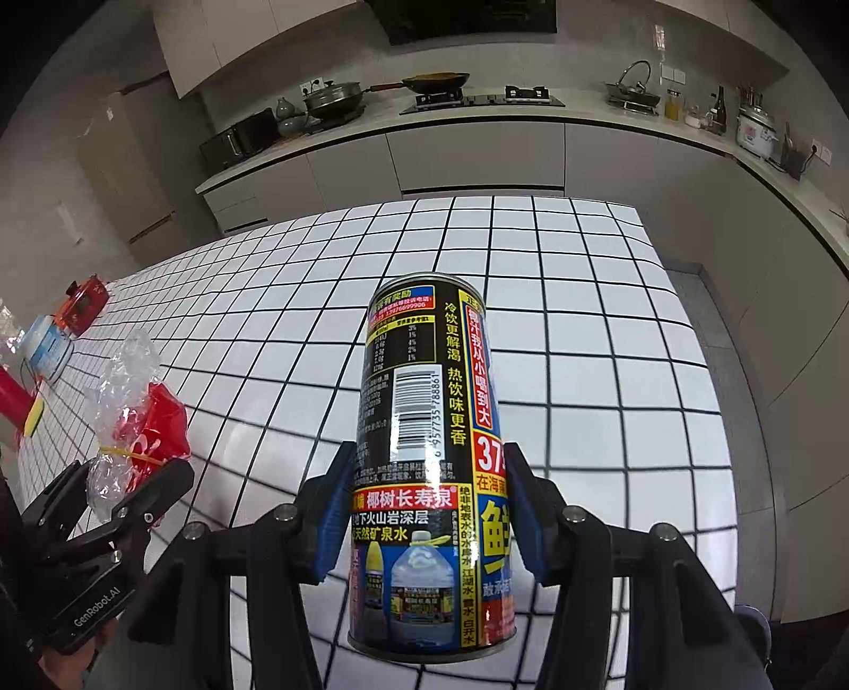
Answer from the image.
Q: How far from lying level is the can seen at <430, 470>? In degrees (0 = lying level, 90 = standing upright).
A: 5°
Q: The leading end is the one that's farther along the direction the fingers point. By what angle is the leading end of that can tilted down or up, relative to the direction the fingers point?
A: up by 44°
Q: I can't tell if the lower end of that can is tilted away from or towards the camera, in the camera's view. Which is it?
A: towards the camera
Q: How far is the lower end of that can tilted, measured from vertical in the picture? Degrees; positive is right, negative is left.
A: 1
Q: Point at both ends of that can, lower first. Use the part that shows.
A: <433, 663> and <427, 273>
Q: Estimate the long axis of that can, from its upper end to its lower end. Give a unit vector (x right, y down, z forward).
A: (0.01, 0.82, -0.57)
